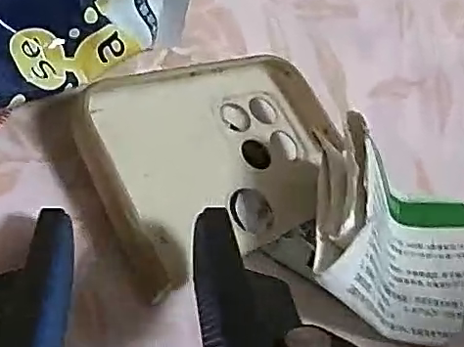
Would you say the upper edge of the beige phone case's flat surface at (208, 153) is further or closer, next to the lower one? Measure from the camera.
further
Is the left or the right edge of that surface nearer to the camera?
left
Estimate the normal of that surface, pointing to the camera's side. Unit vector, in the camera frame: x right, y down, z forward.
(0.47, -0.50, -0.73)
